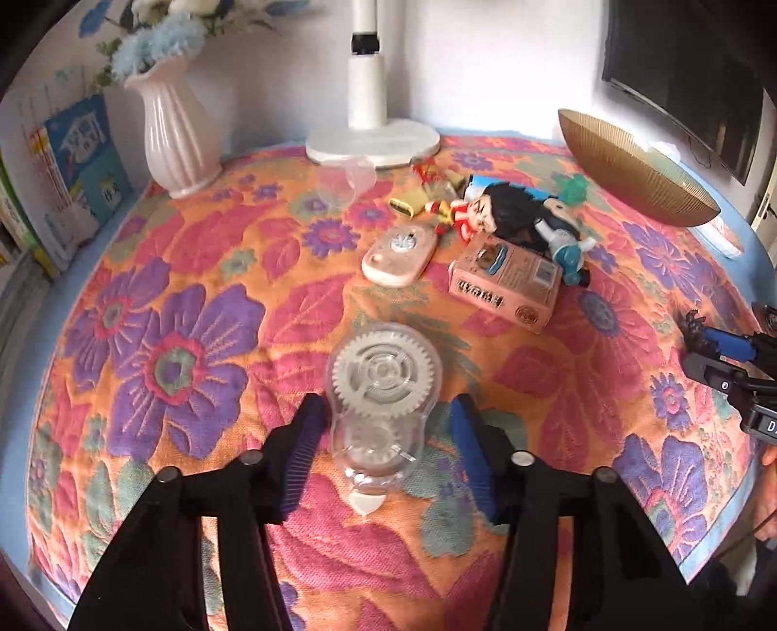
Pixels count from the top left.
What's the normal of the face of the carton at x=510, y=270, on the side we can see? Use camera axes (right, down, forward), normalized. (-0.02, -0.61, -0.79)
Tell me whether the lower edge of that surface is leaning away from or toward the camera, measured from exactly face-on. toward the camera
